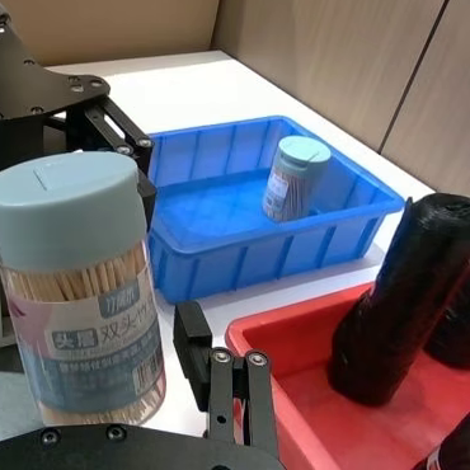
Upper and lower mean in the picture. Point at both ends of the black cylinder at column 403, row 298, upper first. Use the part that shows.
column 457, row 194 and column 351, row 399
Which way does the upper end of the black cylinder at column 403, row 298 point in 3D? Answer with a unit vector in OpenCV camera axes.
[0.21, -0.79, -0.58]
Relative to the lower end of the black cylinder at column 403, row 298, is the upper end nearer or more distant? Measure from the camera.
nearer
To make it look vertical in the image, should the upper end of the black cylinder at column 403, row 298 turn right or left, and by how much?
turn it 27° left
